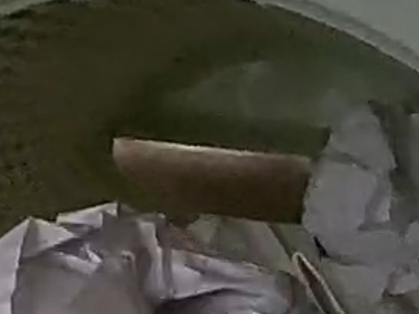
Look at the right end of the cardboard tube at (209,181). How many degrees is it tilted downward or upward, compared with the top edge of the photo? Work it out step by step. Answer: Ends: right (309,194); left (110,169)
Result: 7 degrees down.
